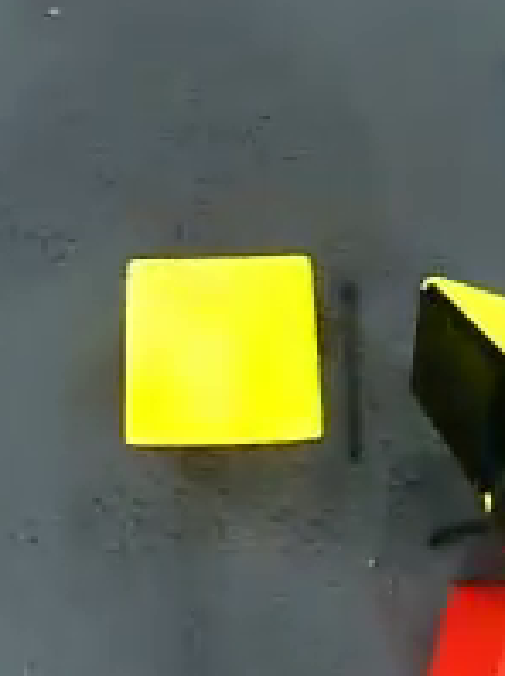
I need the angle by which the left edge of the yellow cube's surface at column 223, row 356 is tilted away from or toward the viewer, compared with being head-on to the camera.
toward by 1 degree
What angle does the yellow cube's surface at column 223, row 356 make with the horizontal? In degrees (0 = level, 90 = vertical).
4 degrees
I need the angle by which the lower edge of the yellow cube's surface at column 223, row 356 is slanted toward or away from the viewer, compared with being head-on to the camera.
toward by 11 degrees
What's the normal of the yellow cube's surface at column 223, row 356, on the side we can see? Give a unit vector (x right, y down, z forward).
x=0.06, y=-0.21, z=-0.98
